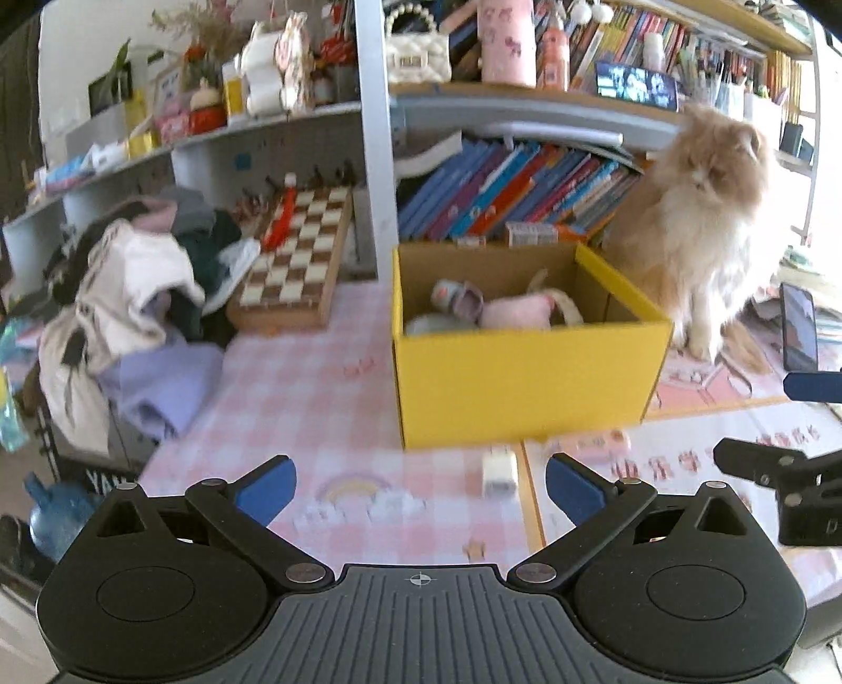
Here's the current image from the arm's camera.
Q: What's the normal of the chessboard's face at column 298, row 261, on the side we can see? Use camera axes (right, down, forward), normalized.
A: (-0.05, -0.54, -0.84)
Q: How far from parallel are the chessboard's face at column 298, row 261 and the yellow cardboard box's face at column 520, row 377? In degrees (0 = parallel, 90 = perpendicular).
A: 65°.
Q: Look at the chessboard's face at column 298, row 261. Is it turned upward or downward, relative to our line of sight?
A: Up.
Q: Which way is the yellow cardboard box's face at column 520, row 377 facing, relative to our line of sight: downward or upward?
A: Down.
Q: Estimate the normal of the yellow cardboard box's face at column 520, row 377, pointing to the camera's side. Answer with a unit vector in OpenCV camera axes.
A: (0.06, 0.53, -0.85)
